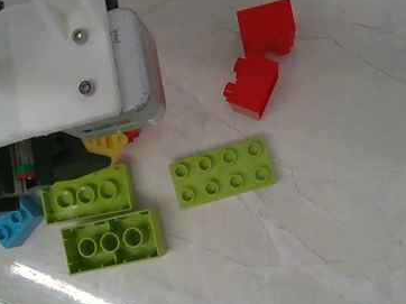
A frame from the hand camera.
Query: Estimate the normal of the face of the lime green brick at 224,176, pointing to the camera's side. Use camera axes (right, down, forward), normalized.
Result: (-0.16, -0.12, -0.98)
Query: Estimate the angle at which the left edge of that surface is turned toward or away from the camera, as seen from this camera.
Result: 7° away from the camera
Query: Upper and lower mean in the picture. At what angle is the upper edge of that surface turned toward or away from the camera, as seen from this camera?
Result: 4° away from the camera
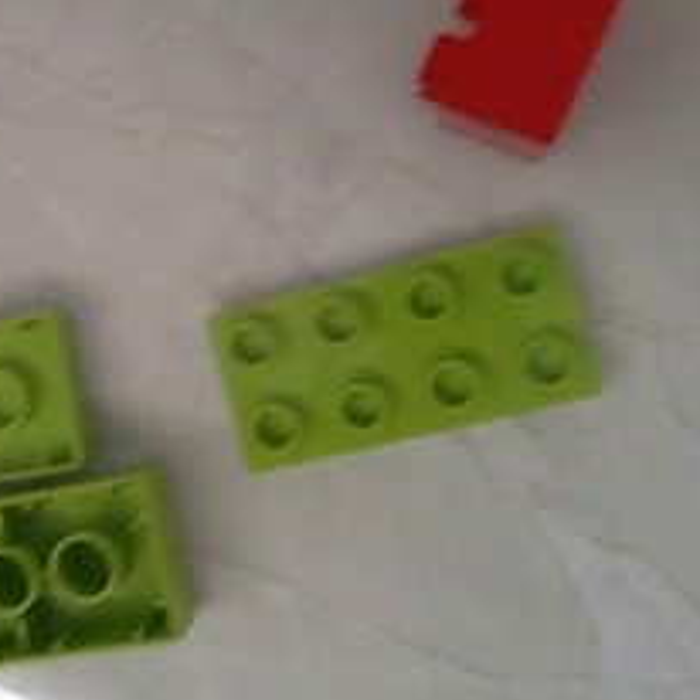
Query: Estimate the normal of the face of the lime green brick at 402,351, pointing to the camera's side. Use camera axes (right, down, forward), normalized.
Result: (-0.07, 0.00, -1.00)
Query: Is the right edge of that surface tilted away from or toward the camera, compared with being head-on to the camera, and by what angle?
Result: 2° toward the camera
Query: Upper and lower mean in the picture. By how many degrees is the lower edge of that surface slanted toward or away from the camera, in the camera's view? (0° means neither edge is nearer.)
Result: 0°
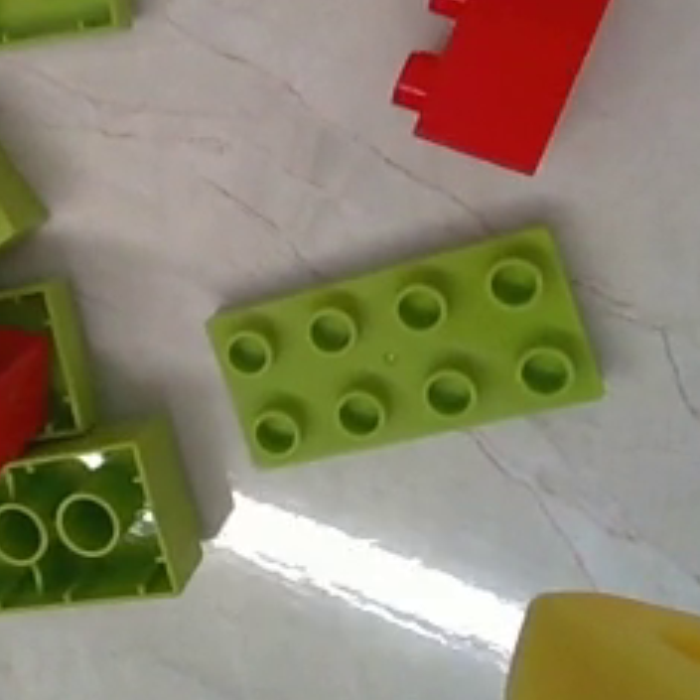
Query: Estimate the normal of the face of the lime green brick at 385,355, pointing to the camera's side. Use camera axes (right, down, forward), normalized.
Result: (-0.15, 0.21, -0.97)
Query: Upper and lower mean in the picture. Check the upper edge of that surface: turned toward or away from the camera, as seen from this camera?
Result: toward the camera
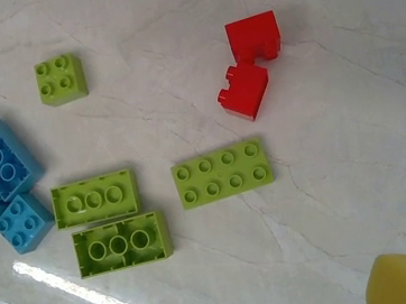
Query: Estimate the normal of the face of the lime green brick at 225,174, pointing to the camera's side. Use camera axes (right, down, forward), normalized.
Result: (-0.17, -0.08, -0.98)
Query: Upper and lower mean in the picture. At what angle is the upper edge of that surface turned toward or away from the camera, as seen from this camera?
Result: 2° away from the camera
